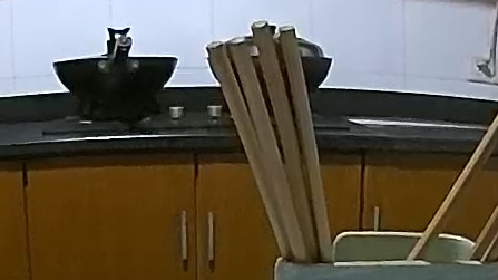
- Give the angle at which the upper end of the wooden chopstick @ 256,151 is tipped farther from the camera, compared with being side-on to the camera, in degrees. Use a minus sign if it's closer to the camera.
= -27
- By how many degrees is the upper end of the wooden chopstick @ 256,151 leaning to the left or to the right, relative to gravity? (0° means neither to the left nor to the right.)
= 20° left
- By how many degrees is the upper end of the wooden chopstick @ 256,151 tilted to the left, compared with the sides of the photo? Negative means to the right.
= 21
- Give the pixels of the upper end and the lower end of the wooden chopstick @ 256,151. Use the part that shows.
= 213,42 and 297,261
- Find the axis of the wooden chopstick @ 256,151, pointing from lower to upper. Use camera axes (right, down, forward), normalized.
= (-0.32, -0.85, -0.42)
